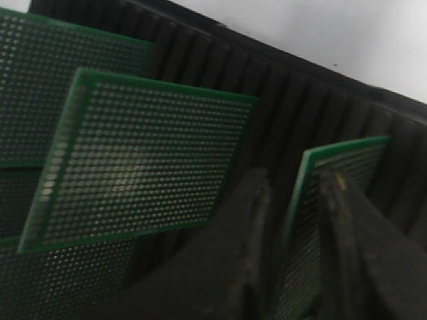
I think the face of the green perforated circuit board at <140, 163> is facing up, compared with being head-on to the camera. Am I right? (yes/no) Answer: No
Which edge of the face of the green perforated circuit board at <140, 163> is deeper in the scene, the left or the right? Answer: Right
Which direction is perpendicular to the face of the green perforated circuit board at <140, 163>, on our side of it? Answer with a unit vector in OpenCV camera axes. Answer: (0.61, 0.41, -0.68)
